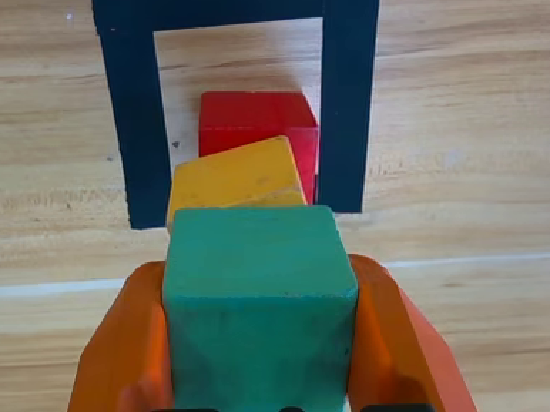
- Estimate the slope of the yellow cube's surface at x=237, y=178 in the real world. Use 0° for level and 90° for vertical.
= 85°
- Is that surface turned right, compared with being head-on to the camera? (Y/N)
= N
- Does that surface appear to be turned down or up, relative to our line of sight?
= up
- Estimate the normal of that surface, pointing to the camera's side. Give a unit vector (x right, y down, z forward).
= [-0.22, -0.81, -0.55]
